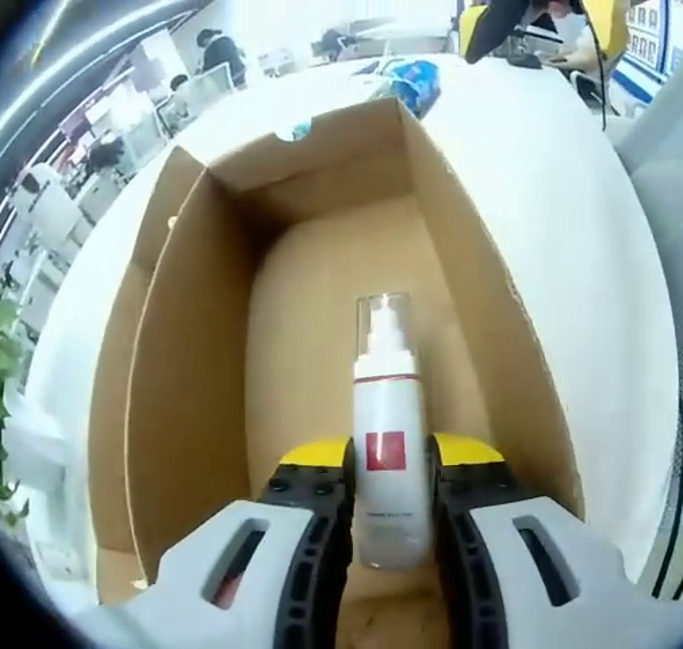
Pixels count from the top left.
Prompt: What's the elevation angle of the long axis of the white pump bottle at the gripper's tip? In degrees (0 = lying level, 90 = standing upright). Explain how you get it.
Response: Ends: lower (393, 570); upper (383, 294)
Axis, upper to lower (right, down, forward): (-0.04, 0.87, -0.49)
Up: (-0.29, -0.43, -0.85)
Result: 3 degrees.

